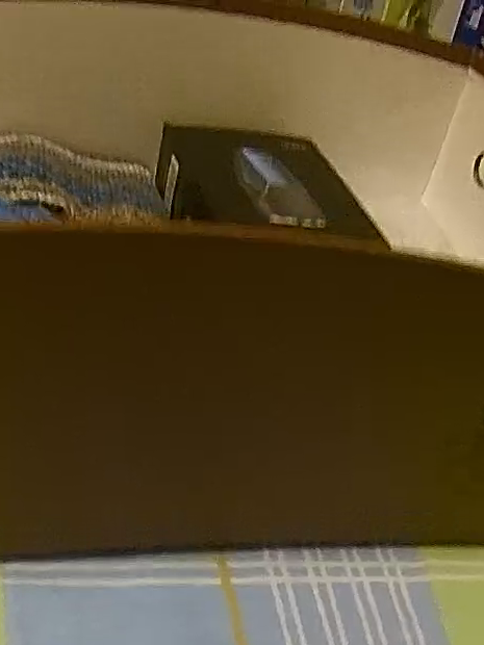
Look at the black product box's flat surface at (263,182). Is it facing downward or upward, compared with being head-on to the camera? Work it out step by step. Normal (right, down, forward): (0.22, -0.77, -0.60)
Result: Upward
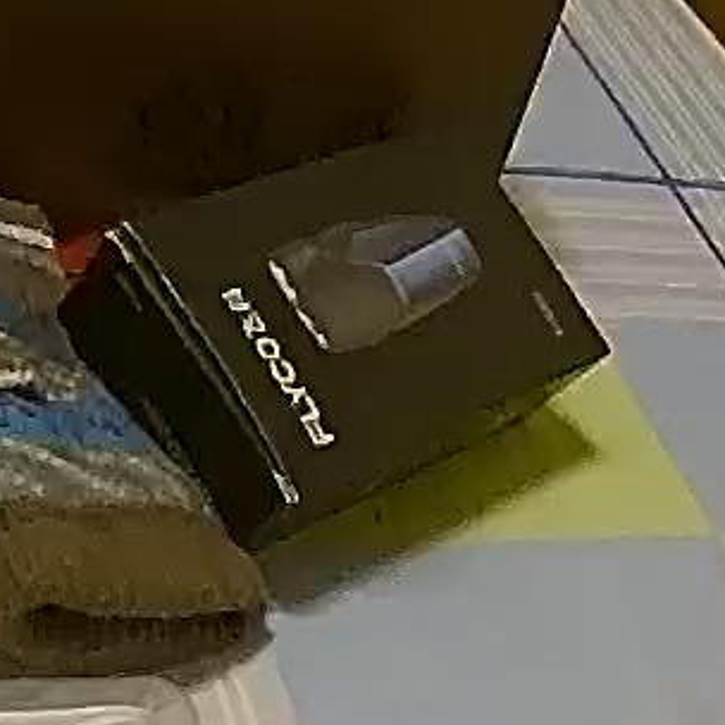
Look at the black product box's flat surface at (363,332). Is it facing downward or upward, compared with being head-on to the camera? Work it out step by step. Normal (right, down, forward): (0.52, -0.49, -0.70)
Result: Upward
